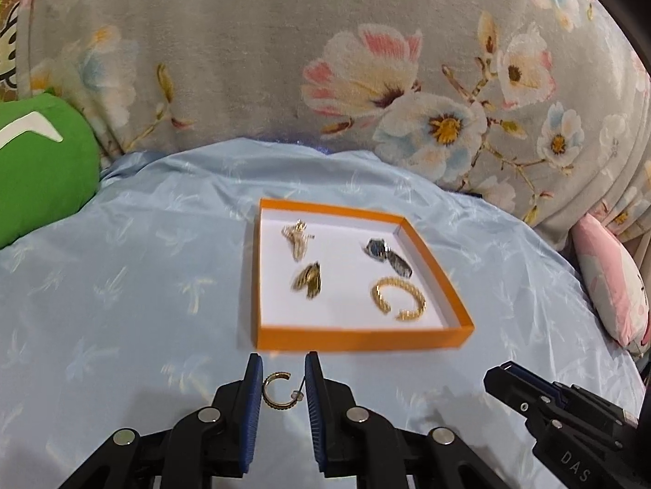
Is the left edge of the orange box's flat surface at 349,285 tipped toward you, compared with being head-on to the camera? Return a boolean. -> true
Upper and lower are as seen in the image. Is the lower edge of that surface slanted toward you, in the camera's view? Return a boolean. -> true
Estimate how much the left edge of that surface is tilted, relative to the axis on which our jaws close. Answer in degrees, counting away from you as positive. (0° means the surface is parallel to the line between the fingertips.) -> -6
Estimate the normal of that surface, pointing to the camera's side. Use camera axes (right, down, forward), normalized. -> x=0.22, y=-0.80, z=-0.56
